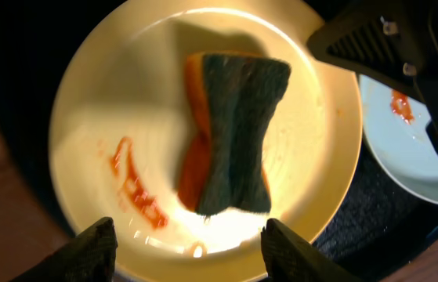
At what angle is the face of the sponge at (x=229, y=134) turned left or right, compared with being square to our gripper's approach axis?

Right by 7°.

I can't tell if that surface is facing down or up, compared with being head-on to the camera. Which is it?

Down.

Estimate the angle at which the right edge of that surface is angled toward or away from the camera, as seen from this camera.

Away from the camera by 16°.

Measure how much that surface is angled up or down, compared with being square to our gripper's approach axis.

Up by 11°.

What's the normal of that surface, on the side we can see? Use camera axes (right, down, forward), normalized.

(0.23, 0.25, -0.94)

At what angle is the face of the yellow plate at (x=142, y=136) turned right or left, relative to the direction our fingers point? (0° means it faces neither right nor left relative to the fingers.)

Right by 12°.

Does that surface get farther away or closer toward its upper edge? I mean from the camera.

Closer.

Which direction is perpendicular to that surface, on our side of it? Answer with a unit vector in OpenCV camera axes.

(0.31, 0.20, -0.93)

